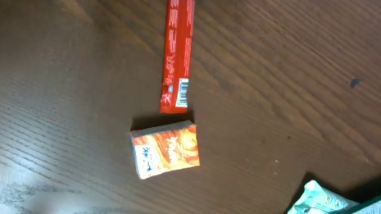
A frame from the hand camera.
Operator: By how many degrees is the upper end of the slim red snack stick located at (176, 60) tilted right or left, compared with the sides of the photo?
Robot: 5° right
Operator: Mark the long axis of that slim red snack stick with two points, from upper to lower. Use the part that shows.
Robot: (182, 0) and (172, 113)
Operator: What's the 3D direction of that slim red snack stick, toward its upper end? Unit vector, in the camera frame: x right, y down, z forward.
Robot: x=0.09, y=-0.99, z=-0.10
